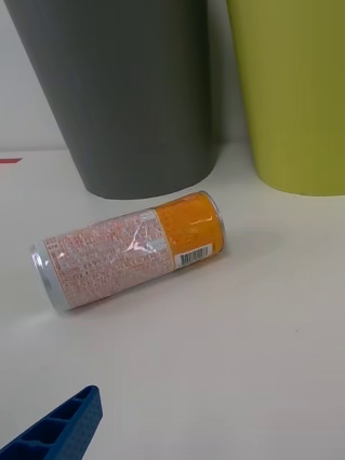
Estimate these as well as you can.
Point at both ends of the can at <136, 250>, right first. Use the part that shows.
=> <220, 217> and <44, 286>
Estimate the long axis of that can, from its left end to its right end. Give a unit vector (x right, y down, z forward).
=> [0.90, -0.36, 0.24]
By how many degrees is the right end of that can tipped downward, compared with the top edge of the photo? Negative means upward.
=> -21
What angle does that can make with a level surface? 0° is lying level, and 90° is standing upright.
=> 2°.
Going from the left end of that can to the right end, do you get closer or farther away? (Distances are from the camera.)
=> Farther away.
